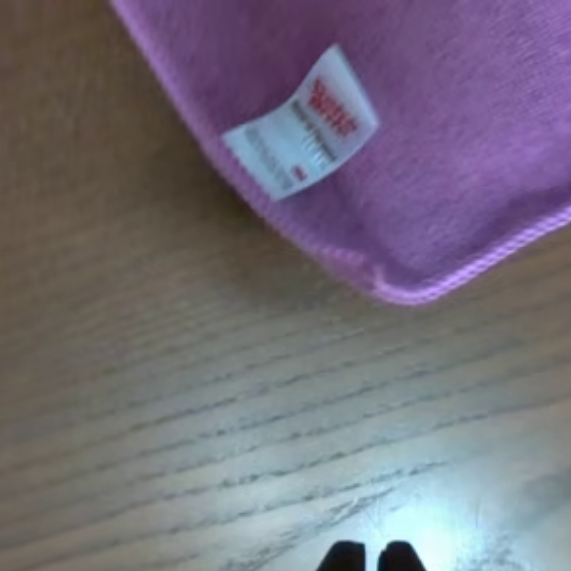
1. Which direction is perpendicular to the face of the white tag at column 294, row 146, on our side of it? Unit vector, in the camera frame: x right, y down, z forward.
[0.02, -0.03, -1.00]
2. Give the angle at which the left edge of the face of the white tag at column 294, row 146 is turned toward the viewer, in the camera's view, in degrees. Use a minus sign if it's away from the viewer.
2
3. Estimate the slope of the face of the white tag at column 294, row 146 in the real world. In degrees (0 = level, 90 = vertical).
11°
